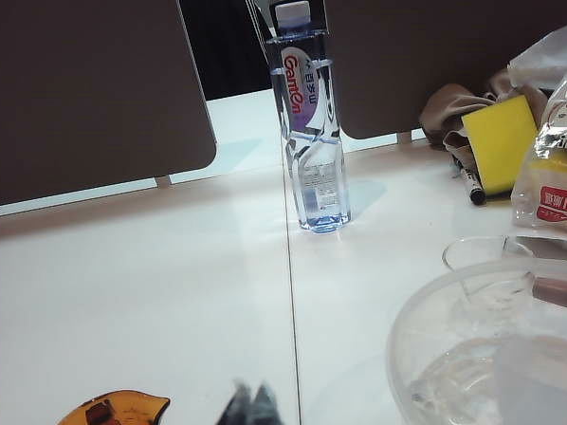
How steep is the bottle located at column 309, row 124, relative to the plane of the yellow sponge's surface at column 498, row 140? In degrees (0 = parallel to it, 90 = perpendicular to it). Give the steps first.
Ends: lower column 325, row 232; upper column 291, row 2
Axis, upper to lower (right, down, forward): [0.17, 0.86, 0.48]
Other normal: [-0.57, -0.28, -0.77]
Result: 45°

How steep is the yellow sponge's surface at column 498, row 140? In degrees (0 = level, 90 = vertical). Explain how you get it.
Normal (right, down, forward): [-0.57, -0.28, -0.77]
Up: [-0.18, -0.88, -0.43]
Result: 47°

